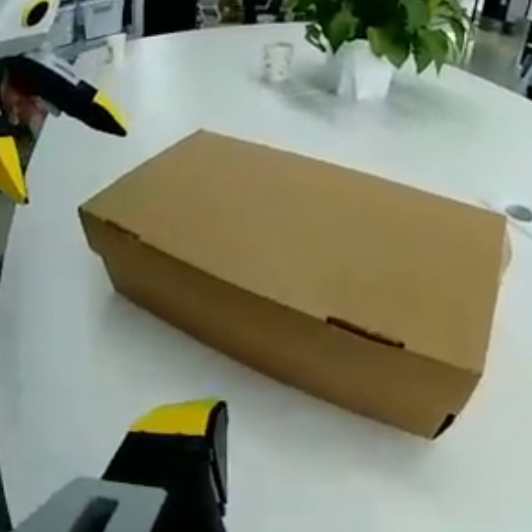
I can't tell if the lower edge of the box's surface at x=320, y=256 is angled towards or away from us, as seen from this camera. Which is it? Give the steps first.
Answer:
Normal (right, down, forward): x=-0.05, y=-0.74, z=-0.67
Result: towards
